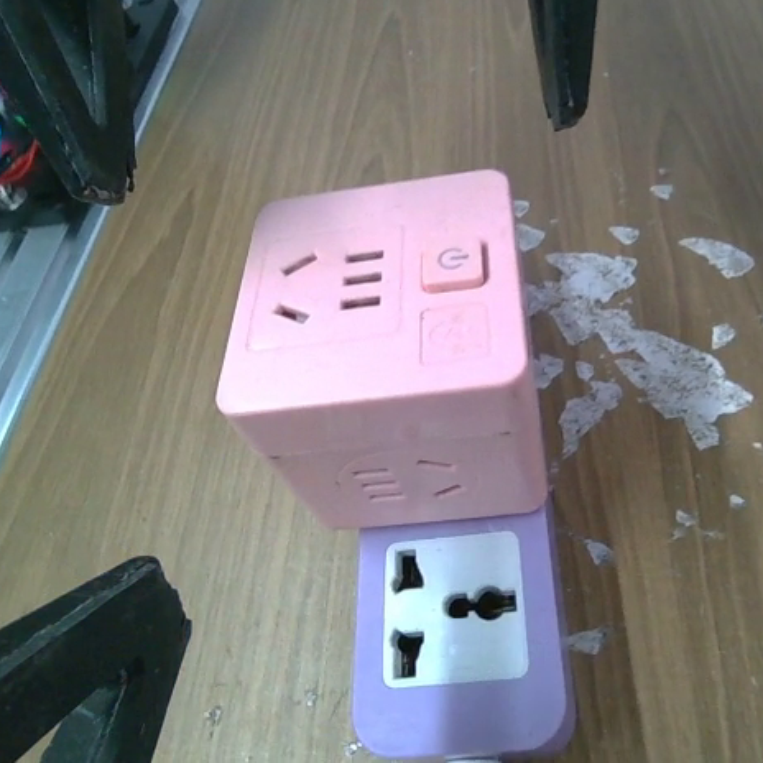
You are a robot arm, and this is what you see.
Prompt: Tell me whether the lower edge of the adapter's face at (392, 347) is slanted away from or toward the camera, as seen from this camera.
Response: Toward

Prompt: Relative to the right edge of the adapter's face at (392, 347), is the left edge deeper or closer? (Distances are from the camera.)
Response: Deeper

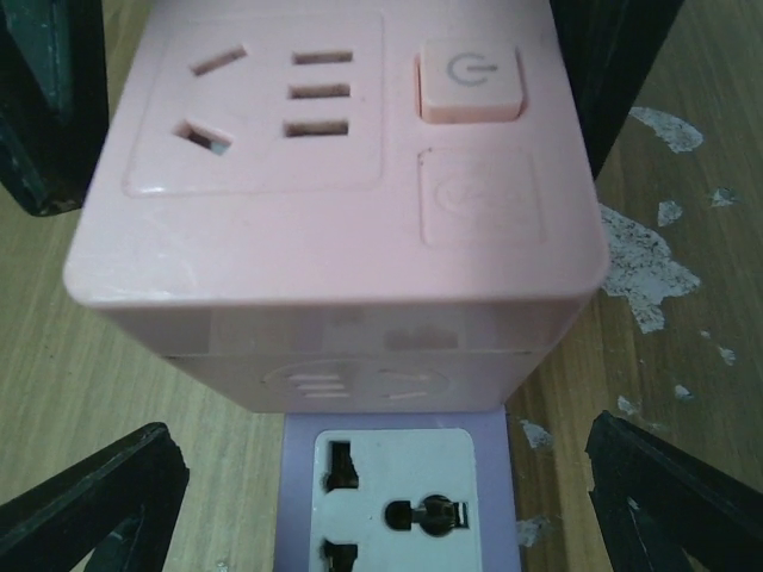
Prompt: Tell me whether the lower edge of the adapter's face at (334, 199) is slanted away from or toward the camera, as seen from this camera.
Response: Toward

